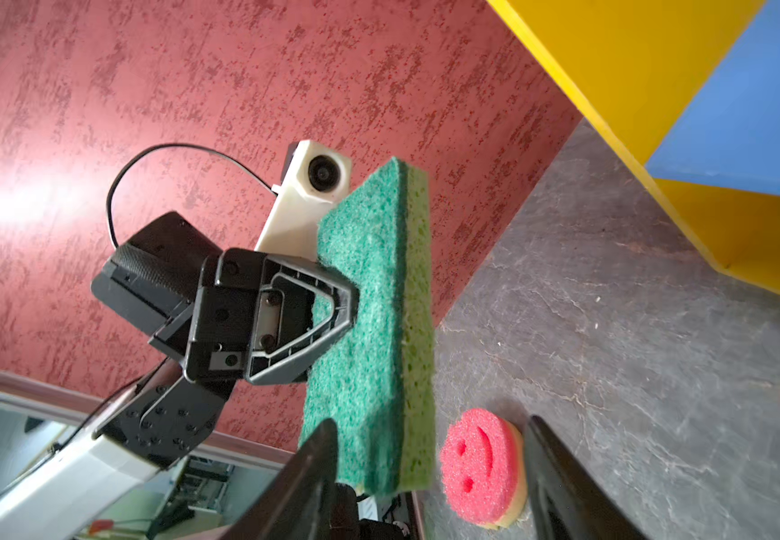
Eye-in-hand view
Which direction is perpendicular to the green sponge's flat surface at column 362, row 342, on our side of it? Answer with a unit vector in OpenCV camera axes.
x=-0.81, y=-0.20, z=-0.55
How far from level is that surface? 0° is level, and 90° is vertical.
21°
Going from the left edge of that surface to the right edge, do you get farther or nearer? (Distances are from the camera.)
Nearer
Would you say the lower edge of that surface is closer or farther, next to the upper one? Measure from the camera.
Closer
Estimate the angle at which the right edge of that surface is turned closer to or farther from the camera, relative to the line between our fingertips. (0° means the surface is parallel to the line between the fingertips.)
48° closer
